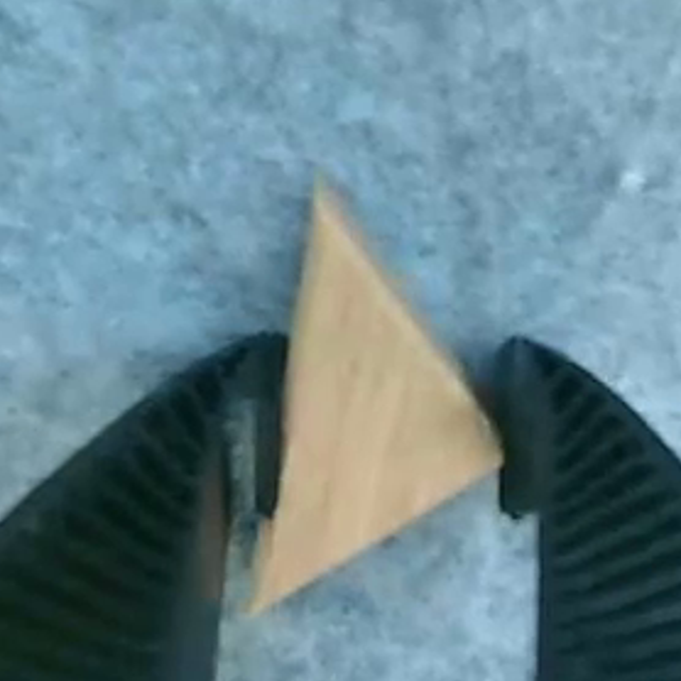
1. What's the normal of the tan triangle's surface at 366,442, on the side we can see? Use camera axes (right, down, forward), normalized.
x=-0.14, y=0.29, z=-0.95
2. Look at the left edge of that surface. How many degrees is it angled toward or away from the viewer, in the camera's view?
7 degrees away
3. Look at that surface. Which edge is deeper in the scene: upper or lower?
Lower
